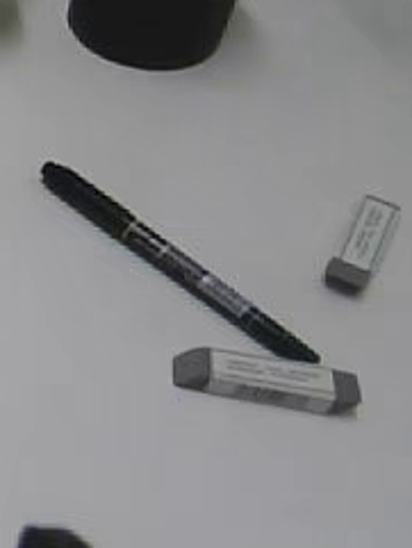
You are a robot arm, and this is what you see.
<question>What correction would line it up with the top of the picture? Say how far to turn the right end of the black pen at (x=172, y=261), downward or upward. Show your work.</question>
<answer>Ends: right (x=313, y=364); left (x=42, y=167)
Result: Turn it up by 36°</answer>
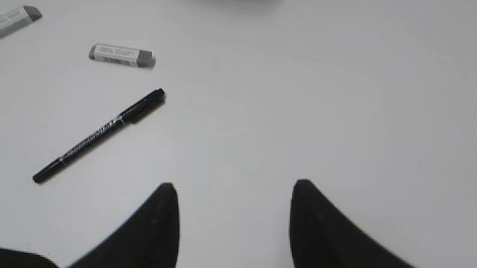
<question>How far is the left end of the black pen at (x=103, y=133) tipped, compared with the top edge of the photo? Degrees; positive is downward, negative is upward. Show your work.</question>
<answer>Ends: left (x=33, y=180); right (x=164, y=92)
Result: 34</answer>
